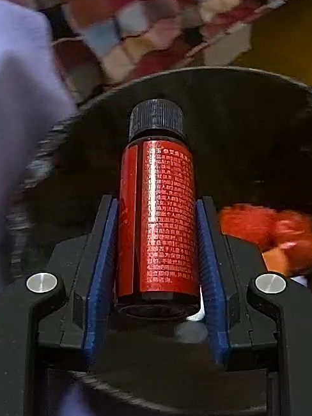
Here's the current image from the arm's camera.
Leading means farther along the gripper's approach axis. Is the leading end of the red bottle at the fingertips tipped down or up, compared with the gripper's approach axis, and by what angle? up by 35 deg
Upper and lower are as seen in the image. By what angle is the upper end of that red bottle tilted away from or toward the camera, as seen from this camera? away by 29 deg
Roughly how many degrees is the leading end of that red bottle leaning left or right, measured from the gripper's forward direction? right by 1 deg
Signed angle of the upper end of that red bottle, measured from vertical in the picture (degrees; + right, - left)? 1
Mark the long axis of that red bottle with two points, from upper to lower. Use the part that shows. x=158, y=99 and x=156, y=319
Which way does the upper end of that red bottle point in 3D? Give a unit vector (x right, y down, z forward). x=0.01, y=-0.89, z=0.45
